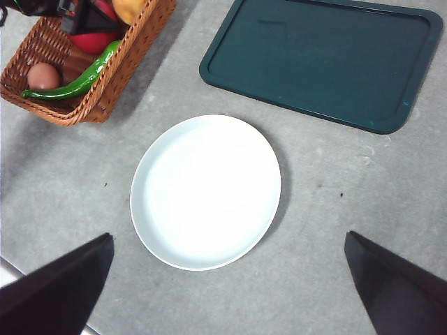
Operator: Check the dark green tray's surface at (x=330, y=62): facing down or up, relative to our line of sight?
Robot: up
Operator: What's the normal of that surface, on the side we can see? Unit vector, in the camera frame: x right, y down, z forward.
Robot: x=-0.31, y=-0.33, z=-0.89
